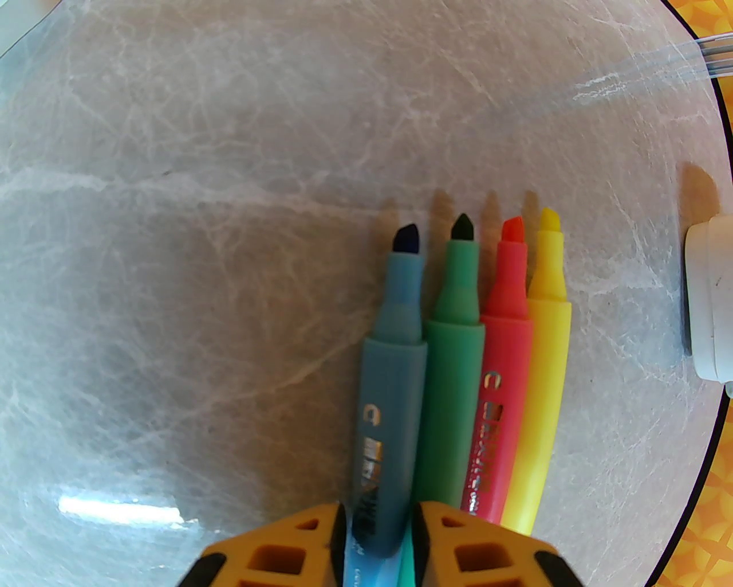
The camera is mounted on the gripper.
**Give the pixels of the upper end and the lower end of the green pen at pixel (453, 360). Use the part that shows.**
(462, 213) and (435, 505)

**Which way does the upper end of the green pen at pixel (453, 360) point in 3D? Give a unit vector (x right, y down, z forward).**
(0.08, -0.99, 0.07)

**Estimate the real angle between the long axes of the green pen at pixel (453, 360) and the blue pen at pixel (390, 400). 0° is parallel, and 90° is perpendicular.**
2 degrees

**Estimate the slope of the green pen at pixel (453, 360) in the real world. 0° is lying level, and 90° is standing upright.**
6 degrees

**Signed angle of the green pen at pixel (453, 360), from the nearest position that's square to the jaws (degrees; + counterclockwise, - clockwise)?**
-5

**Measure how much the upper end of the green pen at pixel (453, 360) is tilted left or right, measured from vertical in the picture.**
Right by 5 degrees

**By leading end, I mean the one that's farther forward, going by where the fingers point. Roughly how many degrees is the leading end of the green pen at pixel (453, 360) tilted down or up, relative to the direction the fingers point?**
Up by 62 degrees

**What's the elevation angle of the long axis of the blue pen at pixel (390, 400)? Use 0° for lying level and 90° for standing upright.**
4 degrees

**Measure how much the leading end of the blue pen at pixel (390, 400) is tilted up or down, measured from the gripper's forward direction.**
Up by 64 degrees

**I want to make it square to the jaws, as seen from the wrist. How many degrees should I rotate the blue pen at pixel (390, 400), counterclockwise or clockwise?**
Turn it counterclockwise by 6 degrees

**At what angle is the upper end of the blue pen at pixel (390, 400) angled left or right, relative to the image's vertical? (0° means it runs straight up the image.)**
Right by 6 degrees

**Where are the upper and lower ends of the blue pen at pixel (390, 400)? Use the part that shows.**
(405, 223) and (371, 572)

